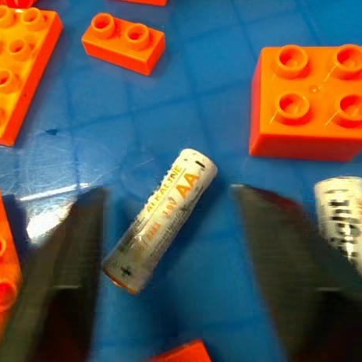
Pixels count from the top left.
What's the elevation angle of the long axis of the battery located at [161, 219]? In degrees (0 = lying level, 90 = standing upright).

1 degree

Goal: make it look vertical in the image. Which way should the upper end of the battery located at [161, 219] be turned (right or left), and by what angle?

Turn it left by 34 degrees

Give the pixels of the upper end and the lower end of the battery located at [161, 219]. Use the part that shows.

[204, 155] and [117, 285]

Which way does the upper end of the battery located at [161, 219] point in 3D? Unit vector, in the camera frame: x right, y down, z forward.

(0.54, -0.81, 0.25)

